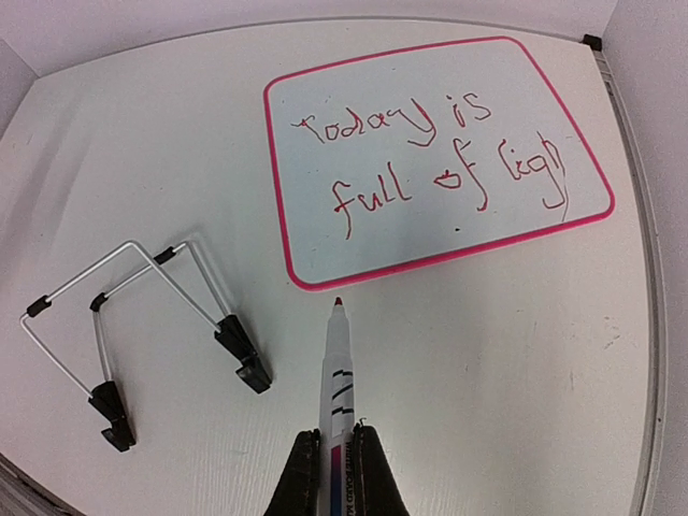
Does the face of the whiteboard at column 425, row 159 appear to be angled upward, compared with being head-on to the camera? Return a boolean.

True

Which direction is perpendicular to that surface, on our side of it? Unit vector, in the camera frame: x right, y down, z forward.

x=-0.13, y=-0.33, z=-0.94

